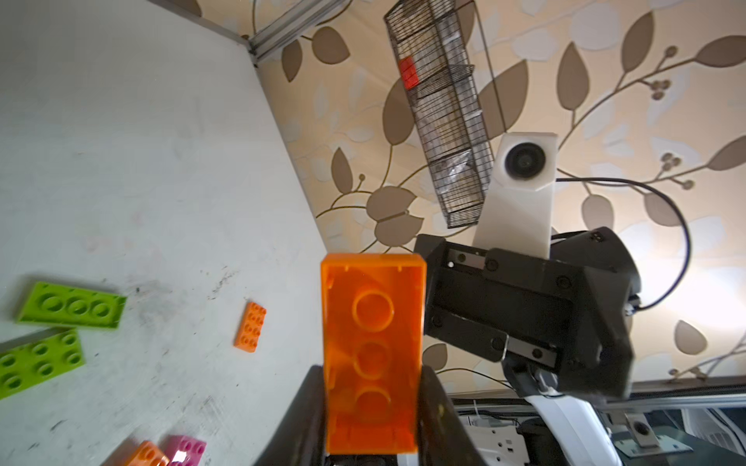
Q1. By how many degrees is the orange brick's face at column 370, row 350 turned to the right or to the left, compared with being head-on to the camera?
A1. 1° right.

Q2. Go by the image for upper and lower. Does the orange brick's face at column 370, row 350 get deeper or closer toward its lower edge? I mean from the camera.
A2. Deeper.

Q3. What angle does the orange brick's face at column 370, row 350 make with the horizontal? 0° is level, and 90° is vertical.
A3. 69°.

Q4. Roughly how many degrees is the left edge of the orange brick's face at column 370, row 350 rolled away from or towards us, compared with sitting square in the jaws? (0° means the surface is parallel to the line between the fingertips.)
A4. 1° towards.

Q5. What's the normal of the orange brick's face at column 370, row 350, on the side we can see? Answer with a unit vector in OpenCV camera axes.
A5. (0.03, 0.14, -0.99)

